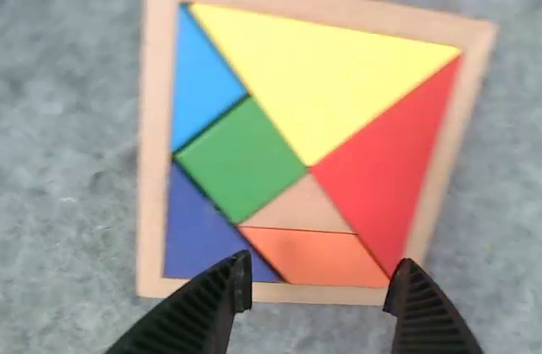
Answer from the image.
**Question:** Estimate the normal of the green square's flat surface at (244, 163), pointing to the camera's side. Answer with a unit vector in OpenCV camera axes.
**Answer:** [0.17, 0.30, -0.94]

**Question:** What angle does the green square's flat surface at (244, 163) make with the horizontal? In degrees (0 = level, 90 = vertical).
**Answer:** 1°.

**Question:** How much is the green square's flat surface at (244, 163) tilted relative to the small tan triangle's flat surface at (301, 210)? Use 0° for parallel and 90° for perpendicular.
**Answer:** 3°.

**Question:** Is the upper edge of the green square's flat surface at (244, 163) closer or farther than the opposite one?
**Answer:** Closer.

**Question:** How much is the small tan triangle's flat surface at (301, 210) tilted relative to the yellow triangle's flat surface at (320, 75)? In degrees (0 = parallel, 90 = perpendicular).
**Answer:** 2°.

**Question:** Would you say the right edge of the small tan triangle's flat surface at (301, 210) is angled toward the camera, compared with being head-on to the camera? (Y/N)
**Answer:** N

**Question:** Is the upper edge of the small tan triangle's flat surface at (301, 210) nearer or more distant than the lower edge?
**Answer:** Nearer.

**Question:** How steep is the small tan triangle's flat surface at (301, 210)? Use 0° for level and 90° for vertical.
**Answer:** 2°.

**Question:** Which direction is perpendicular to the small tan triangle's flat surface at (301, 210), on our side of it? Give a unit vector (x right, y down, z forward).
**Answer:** [0.21, 0.28, -0.94]

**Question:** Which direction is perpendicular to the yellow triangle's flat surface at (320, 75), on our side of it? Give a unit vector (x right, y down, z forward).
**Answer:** [0.18, 0.27, -0.95]

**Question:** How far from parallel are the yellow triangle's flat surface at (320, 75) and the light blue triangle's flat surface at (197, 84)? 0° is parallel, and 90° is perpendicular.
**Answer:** 1°.

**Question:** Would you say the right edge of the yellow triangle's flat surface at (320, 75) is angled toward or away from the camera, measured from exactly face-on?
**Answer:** Away.

